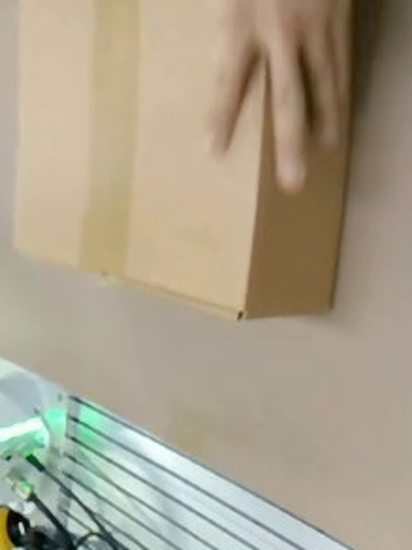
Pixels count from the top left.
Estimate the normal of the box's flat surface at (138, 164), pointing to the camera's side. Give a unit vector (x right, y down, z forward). [-0.67, 0.02, -0.75]
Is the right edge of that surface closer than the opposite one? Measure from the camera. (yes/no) yes
